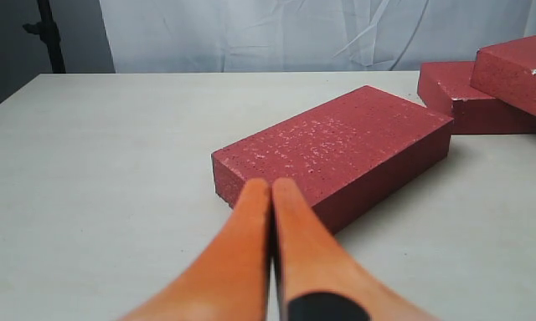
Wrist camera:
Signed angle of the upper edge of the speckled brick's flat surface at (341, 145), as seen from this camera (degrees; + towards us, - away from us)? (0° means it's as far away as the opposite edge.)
-57
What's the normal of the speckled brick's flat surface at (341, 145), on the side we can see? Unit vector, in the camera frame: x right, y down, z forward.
(-0.03, -0.82, -0.57)
